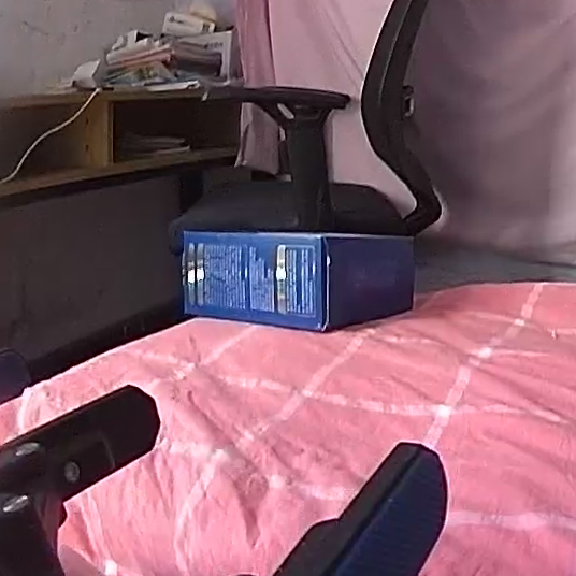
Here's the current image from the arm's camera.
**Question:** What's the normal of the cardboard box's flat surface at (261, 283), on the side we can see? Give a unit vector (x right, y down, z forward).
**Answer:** (-0.66, 0.08, -0.74)

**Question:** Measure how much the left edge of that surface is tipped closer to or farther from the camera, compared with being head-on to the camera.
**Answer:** 44 deg farther

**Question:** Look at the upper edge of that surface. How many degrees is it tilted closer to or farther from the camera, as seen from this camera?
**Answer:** 6 deg closer

